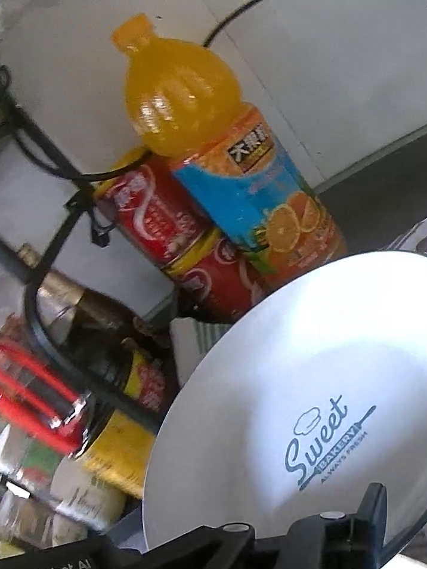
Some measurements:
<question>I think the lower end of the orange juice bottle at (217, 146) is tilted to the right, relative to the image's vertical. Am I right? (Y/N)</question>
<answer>Y</answer>
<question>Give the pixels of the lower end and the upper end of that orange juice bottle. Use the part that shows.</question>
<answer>(317, 273) and (121, 25)</answer>
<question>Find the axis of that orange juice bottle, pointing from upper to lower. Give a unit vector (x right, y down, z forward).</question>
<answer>[0.67, 0.68, 0.31]</answer>
